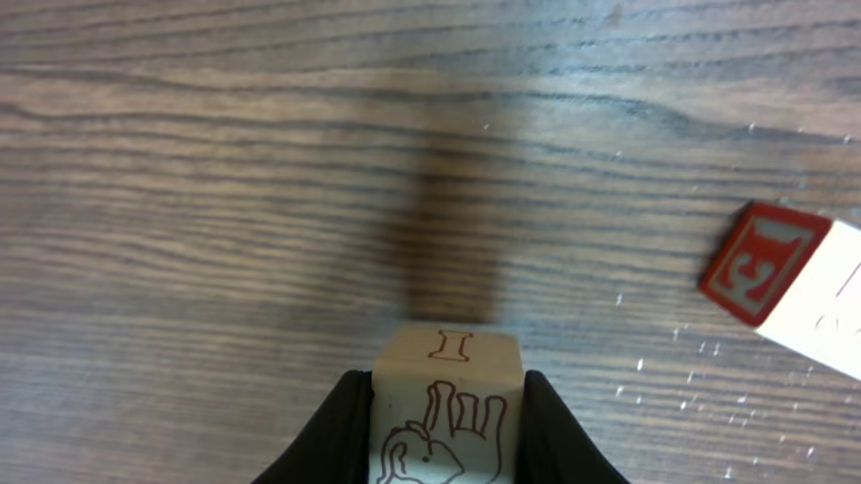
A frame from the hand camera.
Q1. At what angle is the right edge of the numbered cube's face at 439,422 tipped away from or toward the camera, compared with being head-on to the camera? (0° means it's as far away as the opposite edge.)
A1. Toward by 6 deg

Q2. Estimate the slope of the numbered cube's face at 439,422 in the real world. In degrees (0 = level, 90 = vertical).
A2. 15 deg

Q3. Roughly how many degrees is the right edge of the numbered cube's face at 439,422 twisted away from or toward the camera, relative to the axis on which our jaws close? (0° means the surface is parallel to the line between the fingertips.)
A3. Toward by 7 deg

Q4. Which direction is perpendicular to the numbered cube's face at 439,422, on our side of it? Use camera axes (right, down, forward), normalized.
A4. [-0.12, -0.05, -0.99]

